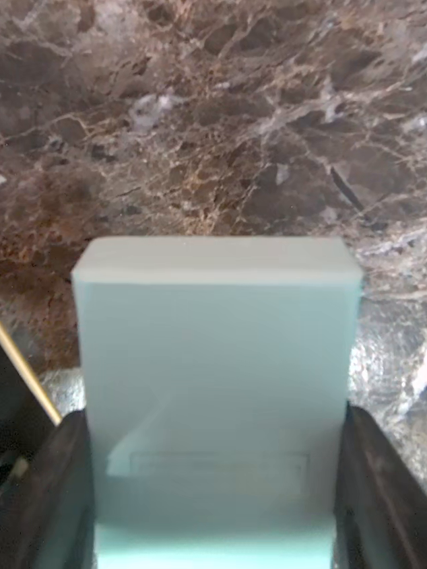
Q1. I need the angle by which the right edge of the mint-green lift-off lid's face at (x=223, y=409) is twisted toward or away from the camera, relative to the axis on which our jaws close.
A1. 1° away from the camera

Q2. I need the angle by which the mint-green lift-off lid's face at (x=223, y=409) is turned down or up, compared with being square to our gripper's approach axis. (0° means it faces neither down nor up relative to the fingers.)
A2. 15° up

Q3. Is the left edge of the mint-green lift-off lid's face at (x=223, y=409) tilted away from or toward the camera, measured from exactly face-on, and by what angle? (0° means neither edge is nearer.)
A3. 3° toward the camera

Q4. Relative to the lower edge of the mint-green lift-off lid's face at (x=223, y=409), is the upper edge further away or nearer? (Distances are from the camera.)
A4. Nearer

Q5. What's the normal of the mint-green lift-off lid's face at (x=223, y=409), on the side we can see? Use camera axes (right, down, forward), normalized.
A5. [0.02, 0.42, -0.91]

